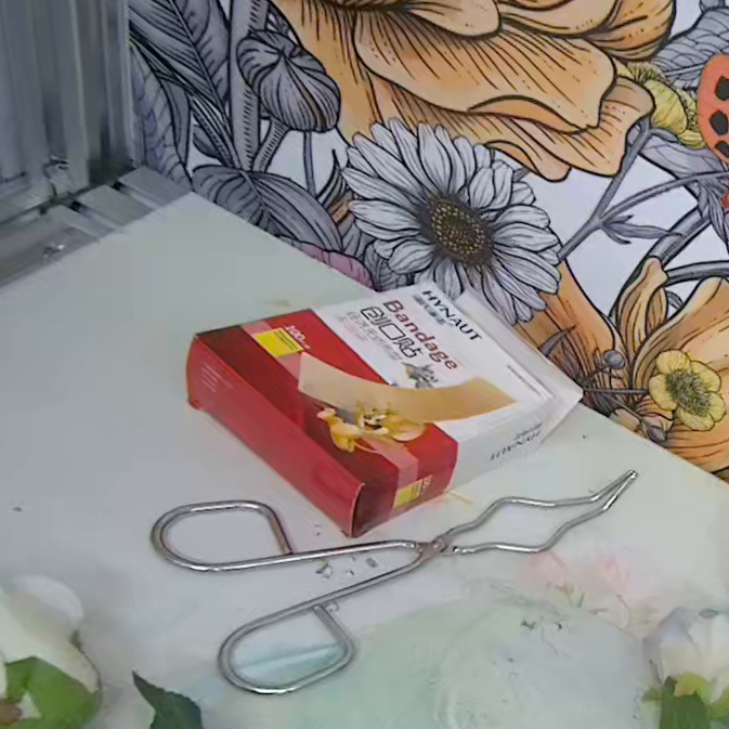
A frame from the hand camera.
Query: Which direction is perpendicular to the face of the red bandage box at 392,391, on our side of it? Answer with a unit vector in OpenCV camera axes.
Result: [0.18, -0.68, -0.71]
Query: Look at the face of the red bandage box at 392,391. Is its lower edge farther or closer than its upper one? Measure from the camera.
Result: Closer
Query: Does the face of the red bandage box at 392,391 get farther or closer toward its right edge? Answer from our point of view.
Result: Farther
